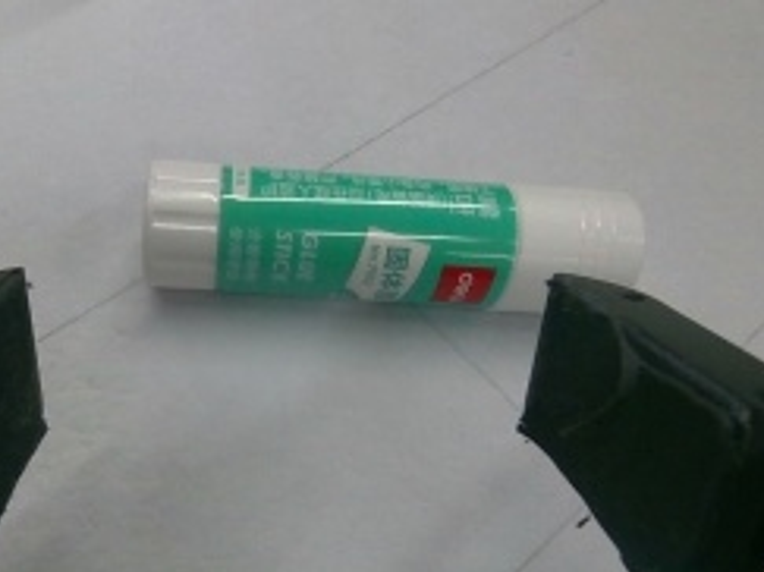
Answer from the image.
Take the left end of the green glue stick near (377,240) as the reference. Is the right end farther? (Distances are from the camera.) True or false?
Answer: True
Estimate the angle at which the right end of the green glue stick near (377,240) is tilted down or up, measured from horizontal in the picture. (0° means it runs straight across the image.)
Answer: 3 degrees down
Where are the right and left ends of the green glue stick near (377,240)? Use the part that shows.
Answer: (642,255) and (143,228)
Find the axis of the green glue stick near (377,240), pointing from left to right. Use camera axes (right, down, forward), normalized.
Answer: (0.97, 0.06, 0.23)
